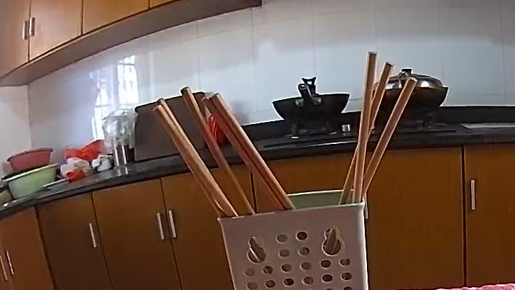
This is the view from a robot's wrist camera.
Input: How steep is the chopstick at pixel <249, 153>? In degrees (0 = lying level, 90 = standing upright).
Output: 58 degrees
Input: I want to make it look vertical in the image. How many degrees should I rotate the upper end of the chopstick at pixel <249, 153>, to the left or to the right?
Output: Turn it 35 degrees right
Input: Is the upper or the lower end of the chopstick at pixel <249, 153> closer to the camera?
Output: Upper
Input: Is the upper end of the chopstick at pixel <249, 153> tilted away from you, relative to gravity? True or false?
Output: False
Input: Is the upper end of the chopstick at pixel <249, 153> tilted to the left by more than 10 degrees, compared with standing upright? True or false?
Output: True
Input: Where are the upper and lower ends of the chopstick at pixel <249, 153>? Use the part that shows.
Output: <209, 94> and <291, 211>
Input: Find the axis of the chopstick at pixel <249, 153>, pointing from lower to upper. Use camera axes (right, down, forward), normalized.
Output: [-0.55, -0.78, -0.31]
